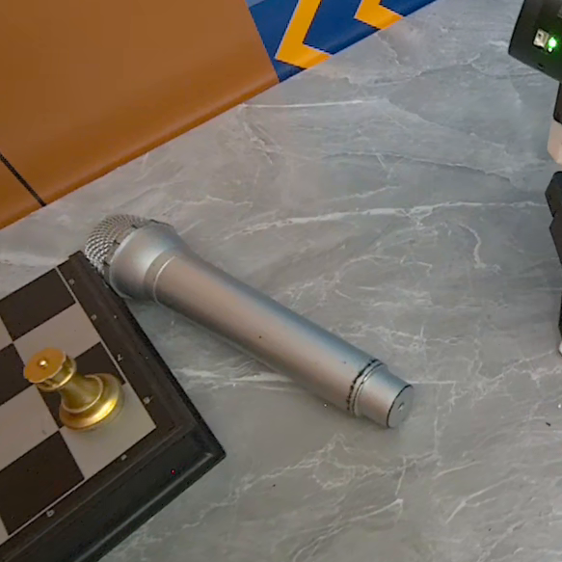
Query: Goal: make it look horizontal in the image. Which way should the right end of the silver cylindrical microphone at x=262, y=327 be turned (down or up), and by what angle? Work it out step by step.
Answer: Ends: right x=406, y=410; left x=94, y=230
Result: Turn it 30 deg up
